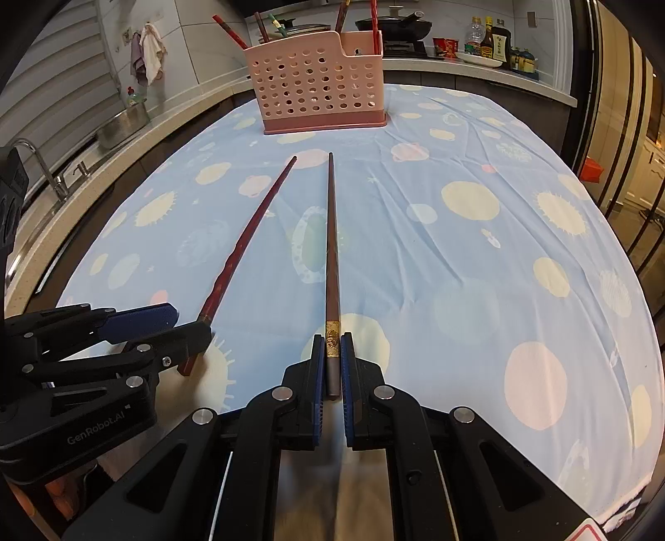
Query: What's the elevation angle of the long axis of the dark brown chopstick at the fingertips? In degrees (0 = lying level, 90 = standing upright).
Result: 2 deg
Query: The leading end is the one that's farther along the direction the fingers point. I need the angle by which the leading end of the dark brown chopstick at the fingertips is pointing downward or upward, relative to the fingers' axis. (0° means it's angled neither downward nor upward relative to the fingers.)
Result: 36 deg up
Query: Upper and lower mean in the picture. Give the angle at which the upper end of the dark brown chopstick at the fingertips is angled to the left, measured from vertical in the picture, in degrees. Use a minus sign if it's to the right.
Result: 0
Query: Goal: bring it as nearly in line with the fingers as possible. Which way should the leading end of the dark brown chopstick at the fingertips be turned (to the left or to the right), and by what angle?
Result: turn it 1 deg right
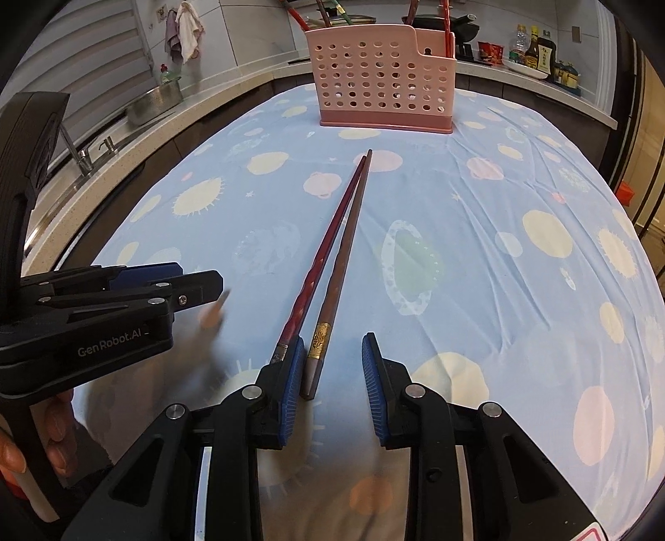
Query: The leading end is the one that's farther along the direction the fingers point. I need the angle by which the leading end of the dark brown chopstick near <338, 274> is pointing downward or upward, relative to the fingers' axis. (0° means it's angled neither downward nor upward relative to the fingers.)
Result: 40 deg up
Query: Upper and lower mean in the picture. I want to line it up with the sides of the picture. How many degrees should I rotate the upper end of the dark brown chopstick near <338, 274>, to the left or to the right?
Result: turn it 15 deg left
